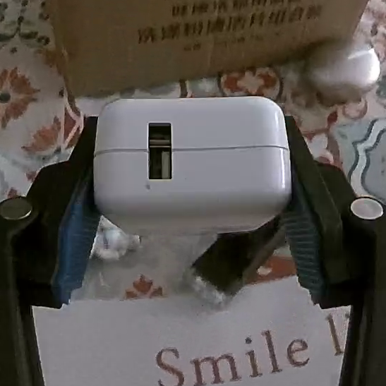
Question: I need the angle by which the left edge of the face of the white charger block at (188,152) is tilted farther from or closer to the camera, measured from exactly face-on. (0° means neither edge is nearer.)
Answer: Farther from the camera by 3 deg.

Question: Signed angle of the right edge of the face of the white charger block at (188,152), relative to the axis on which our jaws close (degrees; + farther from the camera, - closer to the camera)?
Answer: -3

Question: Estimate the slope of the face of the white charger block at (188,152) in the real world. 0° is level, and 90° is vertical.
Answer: 12 deg.

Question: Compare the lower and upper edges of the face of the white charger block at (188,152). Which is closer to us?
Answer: The lower edge.

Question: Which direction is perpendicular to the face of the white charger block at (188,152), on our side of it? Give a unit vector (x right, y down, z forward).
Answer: [-0.04, -0.27, -0.96]

